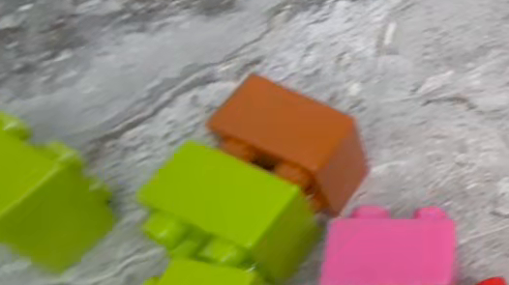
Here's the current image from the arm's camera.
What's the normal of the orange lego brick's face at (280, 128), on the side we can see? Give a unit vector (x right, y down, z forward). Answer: x=-0.25, y=-0.47, z=-0.84
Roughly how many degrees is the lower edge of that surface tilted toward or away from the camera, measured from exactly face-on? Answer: 30° toward.
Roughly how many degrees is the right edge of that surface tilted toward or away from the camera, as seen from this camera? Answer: 15° toward.
